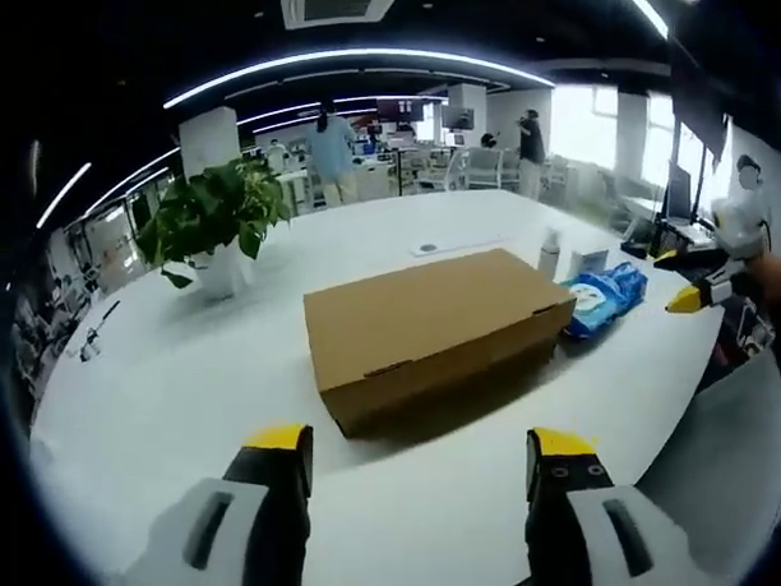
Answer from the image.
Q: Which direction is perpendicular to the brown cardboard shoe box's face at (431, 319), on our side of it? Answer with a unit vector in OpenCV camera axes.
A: [-0.10, -0.84, -0.54]
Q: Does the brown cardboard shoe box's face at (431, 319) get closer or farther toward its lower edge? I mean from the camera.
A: closer
